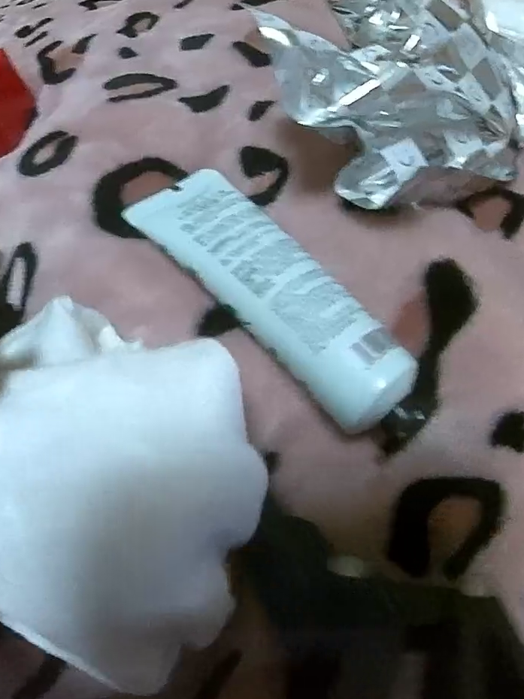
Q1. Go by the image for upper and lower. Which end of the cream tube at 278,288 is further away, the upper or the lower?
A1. the upper end

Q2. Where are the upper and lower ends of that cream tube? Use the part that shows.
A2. 156,173 and 389,412

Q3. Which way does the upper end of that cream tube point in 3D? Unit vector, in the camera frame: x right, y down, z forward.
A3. [-0.57, -0.68, 0.47]

